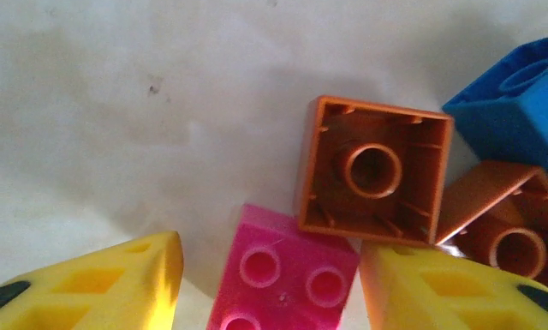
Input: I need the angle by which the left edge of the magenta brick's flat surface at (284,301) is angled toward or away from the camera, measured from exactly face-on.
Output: Toward the camera by 4°.
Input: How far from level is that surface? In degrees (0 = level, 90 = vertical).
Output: 3°.
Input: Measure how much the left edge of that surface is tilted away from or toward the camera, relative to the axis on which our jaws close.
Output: Toward the camera by 1°.
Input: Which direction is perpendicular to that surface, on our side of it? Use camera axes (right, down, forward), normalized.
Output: [0.03, 0.05, -1.00]
